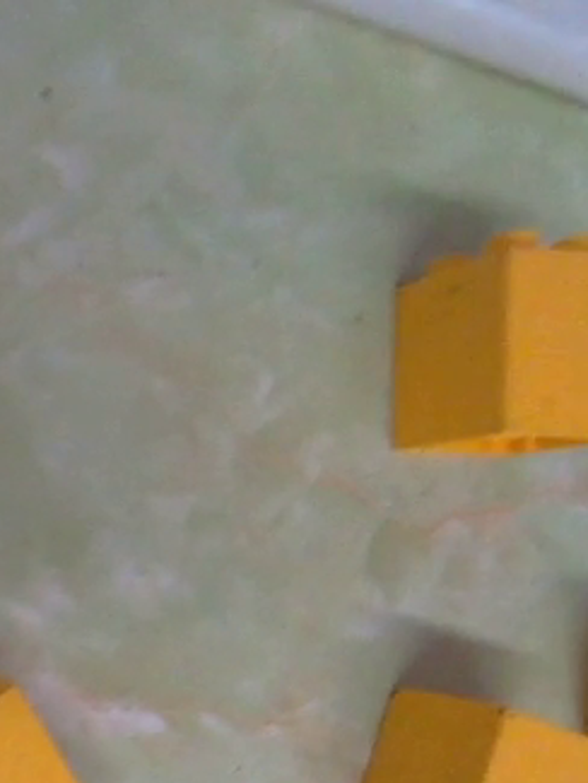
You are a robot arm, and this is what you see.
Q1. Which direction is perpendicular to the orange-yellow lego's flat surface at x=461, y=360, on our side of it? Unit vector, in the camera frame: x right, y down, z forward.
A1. (-0.83, -0.07, -0.56)

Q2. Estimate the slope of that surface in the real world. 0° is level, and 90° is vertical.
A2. 90°

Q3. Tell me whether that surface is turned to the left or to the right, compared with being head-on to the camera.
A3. to the left

